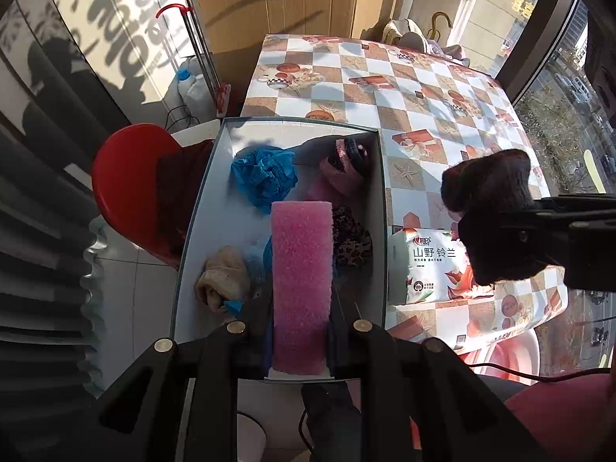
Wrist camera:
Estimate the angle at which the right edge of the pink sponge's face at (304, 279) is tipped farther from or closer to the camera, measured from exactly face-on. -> farther by 5°
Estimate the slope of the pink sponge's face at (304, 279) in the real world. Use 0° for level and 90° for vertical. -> 20°
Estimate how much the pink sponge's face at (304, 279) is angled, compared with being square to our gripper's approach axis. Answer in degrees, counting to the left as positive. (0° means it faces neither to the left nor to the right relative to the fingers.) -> -3
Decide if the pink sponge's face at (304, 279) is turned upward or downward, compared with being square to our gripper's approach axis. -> up
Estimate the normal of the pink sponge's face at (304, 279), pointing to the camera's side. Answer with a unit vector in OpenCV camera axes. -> [0.10, 0.06, -0.99]
